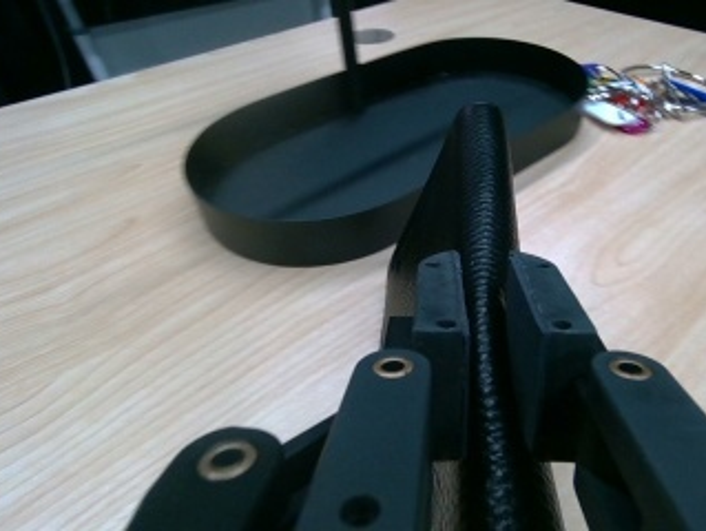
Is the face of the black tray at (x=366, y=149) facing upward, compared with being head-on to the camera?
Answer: yes
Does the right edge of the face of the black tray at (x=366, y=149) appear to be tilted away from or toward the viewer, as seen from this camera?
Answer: toward the viewer
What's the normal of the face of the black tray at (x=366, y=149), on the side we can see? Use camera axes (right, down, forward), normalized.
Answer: x=-0.13, y=-0.71, z=-0.69
